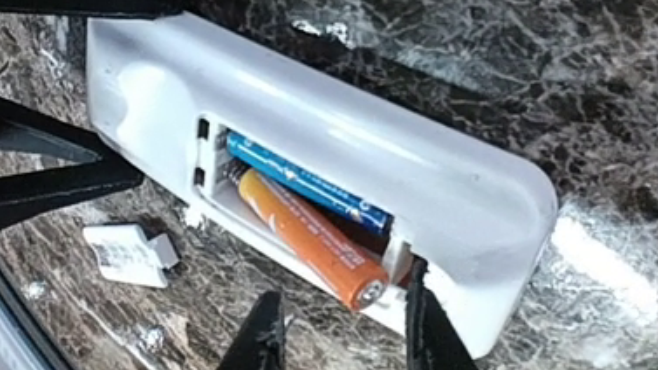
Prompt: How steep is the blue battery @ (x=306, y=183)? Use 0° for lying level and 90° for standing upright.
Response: 1 degree

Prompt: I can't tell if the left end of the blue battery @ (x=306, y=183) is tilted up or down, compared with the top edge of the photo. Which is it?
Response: up

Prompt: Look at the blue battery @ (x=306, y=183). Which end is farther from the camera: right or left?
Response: left

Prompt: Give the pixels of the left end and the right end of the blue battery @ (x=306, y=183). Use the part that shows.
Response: (x=224, y=138) and (x=389, y=226)

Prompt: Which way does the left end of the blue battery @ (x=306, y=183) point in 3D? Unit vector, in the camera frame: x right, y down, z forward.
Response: (-0.83, -0.43, 0.36)

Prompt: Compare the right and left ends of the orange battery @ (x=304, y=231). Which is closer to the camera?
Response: right

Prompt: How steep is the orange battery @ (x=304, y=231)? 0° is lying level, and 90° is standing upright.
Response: 7 degrees

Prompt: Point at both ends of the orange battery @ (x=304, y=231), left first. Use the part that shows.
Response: (x=232, y=165) and (x=379, y=296)

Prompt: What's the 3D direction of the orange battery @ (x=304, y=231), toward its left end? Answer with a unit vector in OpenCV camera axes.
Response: (-0.71, -0.60, 0.38)

